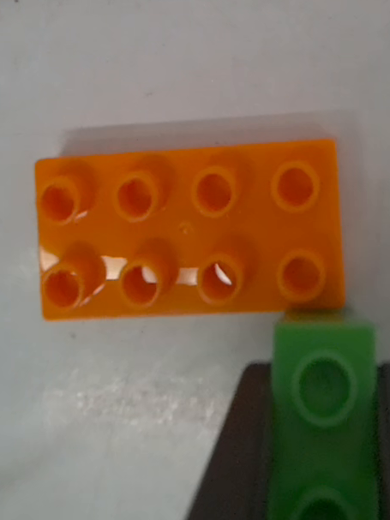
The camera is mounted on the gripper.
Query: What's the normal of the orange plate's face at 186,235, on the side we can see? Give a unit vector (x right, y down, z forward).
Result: [-0.29, 0.25, -0.92]
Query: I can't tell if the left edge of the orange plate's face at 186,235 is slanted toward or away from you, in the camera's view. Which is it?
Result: Away from me.
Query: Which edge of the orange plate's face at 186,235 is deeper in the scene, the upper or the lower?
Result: The lower edge.
